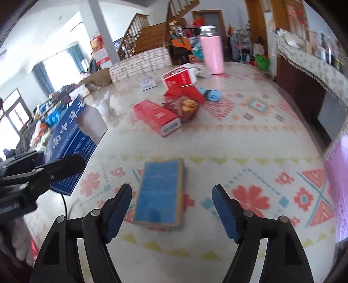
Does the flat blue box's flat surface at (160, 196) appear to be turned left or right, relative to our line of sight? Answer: Left.
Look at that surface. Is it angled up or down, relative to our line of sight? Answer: Up.
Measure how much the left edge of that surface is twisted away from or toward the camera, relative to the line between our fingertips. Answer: Away from the camera by 13°.
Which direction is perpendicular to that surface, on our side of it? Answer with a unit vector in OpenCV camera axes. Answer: (-0.20, -0.70, -0.69)
